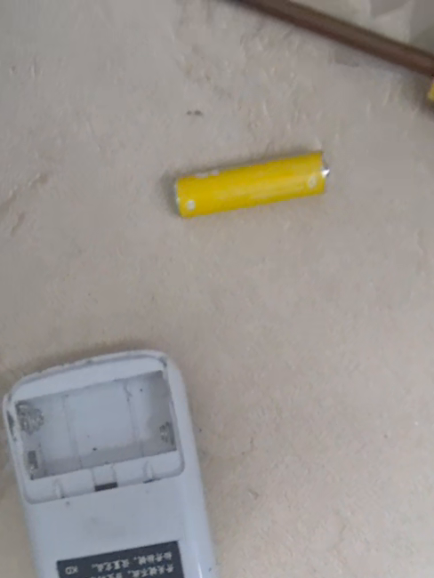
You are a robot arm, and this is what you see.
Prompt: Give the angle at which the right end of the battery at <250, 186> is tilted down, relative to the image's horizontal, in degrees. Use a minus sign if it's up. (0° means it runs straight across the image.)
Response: -11

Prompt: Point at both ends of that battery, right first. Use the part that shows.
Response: <327, 171> and <175, 200>

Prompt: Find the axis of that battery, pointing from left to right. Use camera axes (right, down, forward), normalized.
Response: [0.98, -0.16, -0.07]

